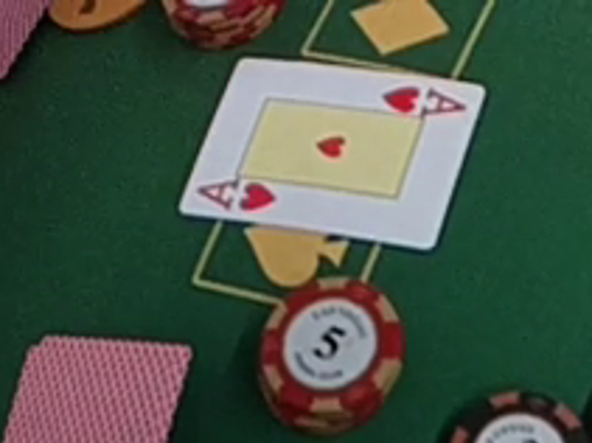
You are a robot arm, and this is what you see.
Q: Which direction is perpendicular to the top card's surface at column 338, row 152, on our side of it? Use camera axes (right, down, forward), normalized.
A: (-0.26, -0.43, -0.86)
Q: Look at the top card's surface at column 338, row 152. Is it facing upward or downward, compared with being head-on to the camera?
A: Up
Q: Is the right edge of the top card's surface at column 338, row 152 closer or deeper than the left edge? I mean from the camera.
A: Closer
